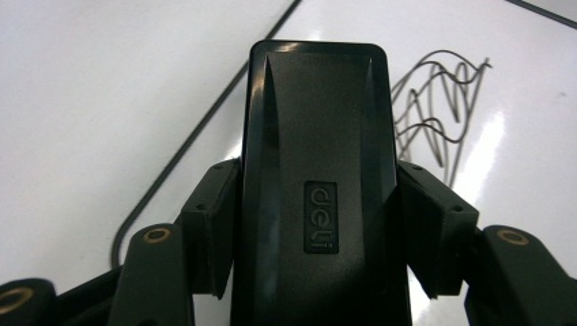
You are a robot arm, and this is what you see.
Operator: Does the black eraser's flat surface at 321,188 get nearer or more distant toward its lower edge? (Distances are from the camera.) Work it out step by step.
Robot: Normal (right, down, forward): x=0.02, y=-0.34, z=-0.94
Result: Nearer.
